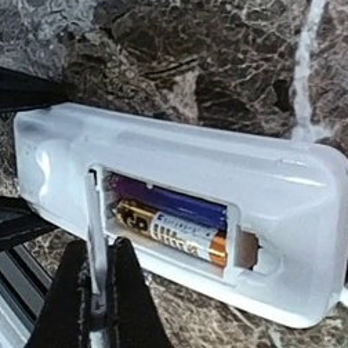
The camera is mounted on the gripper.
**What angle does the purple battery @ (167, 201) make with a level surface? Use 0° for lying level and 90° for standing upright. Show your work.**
Ends: left (107, 180); right (228, 220)
Axis, right to left (right, down, forward): [-0.81, -0.24, 0.53]
Up: [-0.63, 0.29, -0.72]
Result: 4 degrees

